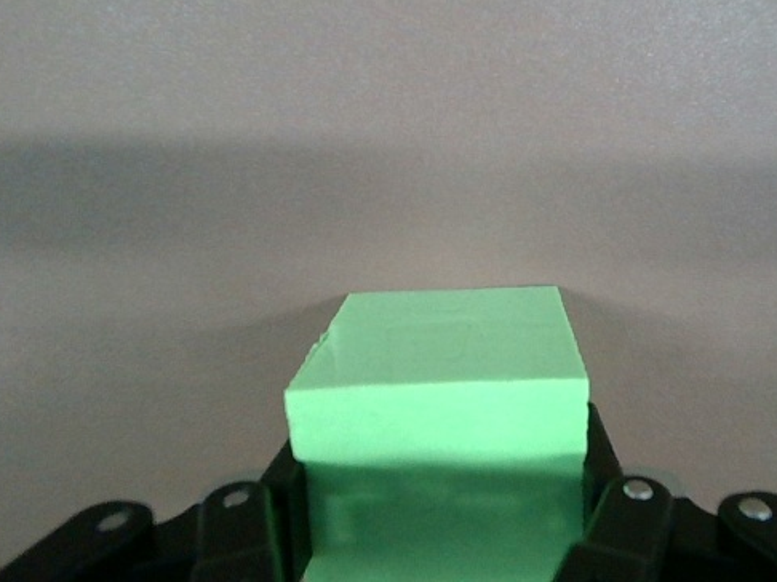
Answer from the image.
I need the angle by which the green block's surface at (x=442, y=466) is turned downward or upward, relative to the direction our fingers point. Downward by 4 degrees
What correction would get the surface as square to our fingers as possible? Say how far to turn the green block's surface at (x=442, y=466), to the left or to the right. Turn it to the left by 1 degree
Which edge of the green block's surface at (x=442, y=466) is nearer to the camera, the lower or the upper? The upper edge
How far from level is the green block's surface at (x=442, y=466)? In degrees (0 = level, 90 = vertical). 1 degree
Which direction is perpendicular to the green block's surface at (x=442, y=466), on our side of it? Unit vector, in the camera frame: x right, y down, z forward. [-0.13, 0.33, -0.94]
